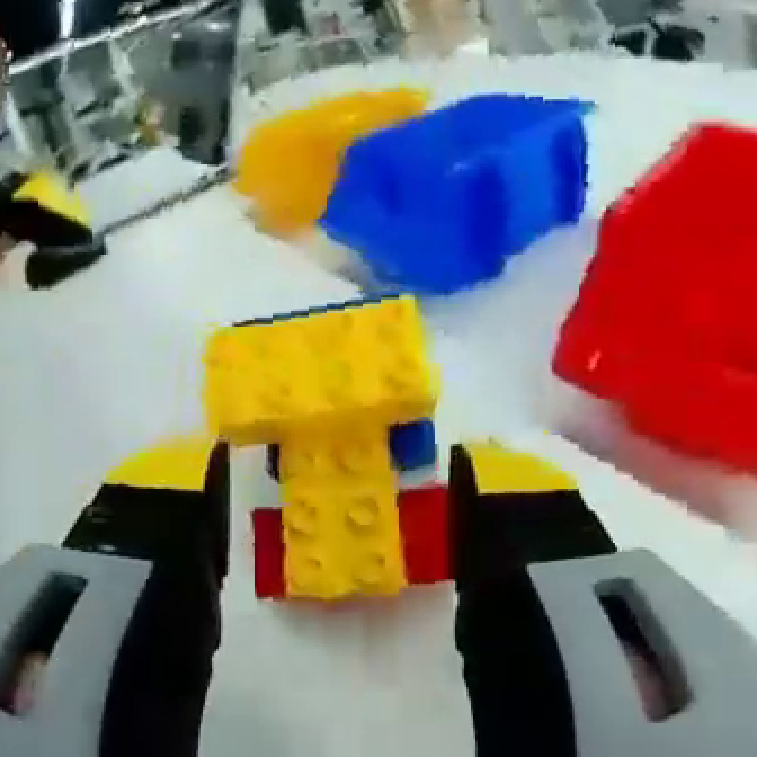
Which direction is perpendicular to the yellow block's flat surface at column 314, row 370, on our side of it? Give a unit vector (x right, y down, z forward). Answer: (-0.08, -0.38, -0.92)
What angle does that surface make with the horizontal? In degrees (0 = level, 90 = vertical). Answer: 24 degrees
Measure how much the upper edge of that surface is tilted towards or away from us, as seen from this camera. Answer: away from us by 24 degrees
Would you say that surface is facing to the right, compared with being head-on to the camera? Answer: no
